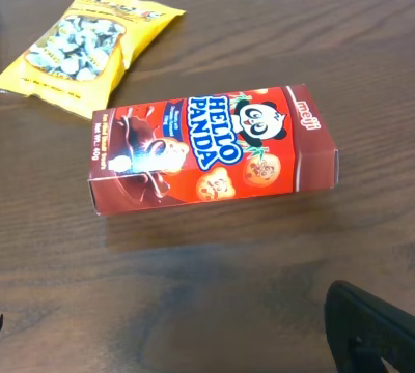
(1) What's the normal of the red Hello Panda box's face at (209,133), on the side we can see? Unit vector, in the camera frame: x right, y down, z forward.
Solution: (0.01, -0.55, -0.84)
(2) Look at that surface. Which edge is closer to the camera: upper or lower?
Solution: lower
